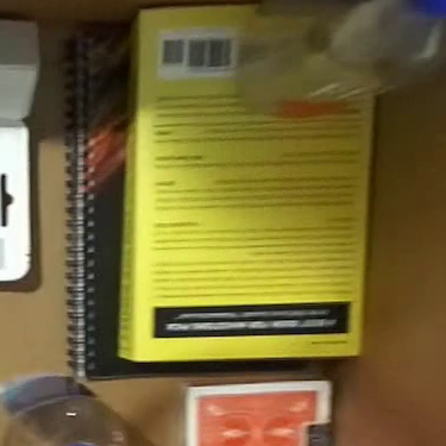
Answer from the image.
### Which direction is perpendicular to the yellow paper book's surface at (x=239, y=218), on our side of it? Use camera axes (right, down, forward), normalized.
x=0.31, y=-0.03, z=-0.95

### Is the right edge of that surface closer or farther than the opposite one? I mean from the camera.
Farther

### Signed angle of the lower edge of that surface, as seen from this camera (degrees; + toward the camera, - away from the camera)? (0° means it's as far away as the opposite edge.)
2

